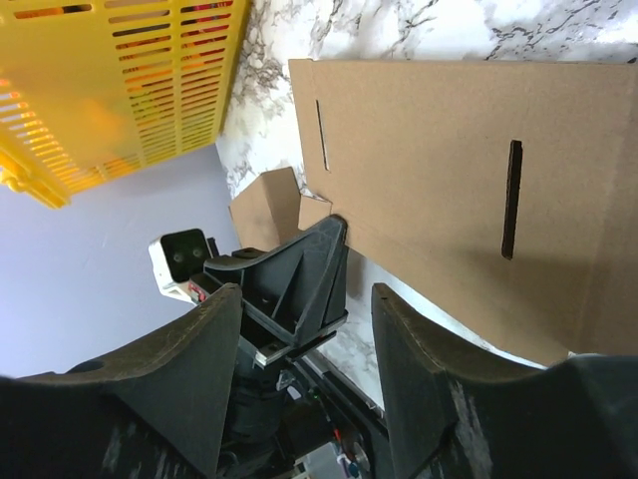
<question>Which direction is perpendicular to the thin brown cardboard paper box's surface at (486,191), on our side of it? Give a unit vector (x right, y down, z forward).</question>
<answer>x=-0.87, y=0.34, z=-0.35</answer>
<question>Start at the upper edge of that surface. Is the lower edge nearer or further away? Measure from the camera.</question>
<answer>further away</answer>
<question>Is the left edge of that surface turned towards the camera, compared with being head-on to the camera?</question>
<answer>no</answer>
